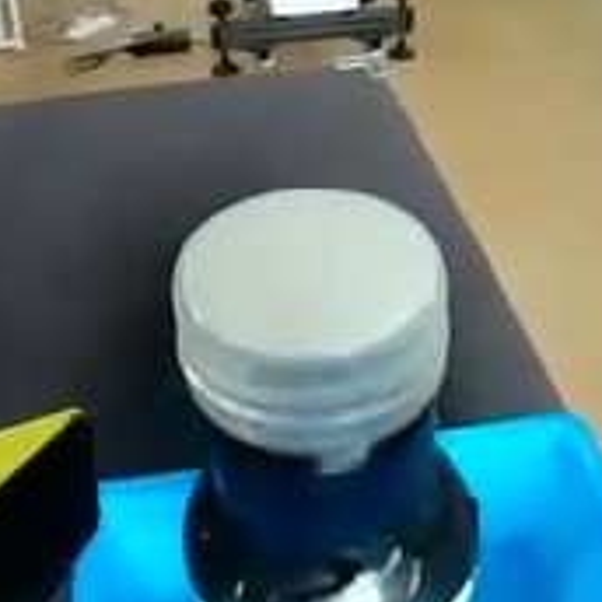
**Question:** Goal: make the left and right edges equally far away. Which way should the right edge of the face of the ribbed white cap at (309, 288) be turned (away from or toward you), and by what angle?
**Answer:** Turn it away from me by 4 degrees

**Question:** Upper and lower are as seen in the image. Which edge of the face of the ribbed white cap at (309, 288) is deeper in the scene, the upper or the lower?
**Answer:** The upper edge

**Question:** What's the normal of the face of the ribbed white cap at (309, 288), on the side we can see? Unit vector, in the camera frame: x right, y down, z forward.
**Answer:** [-0.06, -0.66, -0.75]

